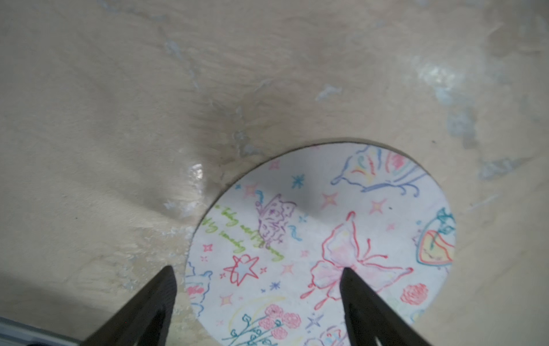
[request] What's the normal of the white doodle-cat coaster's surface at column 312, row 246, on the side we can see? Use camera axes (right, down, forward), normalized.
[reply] [0.06, 0.35, -0.94]
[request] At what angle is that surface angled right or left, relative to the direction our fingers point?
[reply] Right by 1 degree.
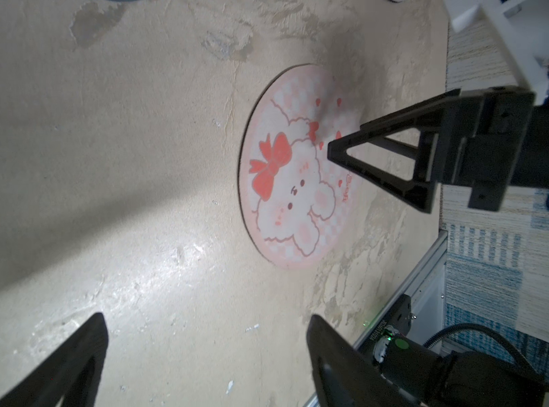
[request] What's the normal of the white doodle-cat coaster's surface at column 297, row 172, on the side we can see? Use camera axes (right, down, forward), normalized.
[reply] [0.71, 0.14, -0.69]
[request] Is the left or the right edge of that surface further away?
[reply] Right.
